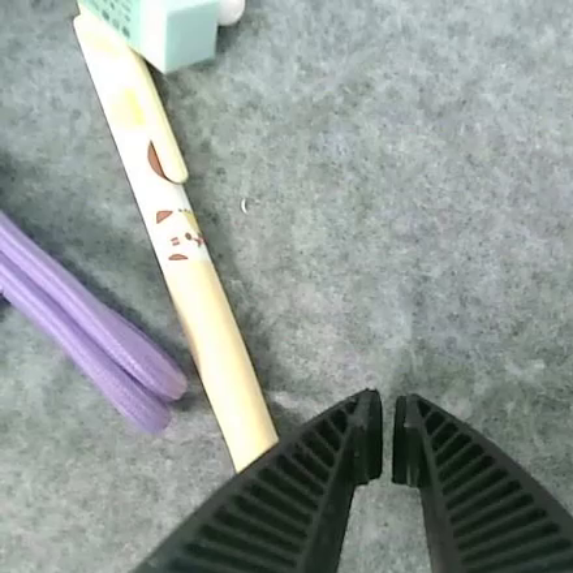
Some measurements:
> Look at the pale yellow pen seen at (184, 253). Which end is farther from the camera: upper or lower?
upper
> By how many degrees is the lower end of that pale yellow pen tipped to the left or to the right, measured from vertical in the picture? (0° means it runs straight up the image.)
right by 20 degrees
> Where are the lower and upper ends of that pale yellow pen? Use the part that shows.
(259, 462) and (97, 9)
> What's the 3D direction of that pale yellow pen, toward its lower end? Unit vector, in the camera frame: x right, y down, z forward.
(0.33, 0.92, -0.21)
